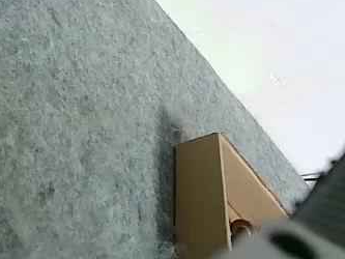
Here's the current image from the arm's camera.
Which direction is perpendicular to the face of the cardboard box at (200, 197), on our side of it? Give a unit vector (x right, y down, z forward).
x=-0.50, y=-0.59, z=-0.63
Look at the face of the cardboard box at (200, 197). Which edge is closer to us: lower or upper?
Lower
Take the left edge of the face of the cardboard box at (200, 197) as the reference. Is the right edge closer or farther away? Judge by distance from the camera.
Closer
